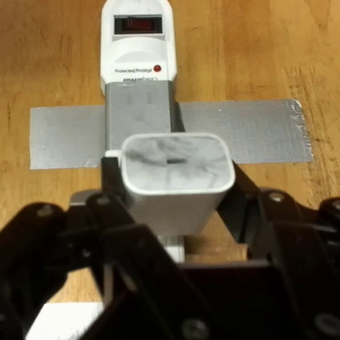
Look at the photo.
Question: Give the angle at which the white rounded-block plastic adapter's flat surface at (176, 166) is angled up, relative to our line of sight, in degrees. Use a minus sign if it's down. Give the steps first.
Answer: Normal (right, down, forward): (0.16, -0.48, -0.86)
Result: 29

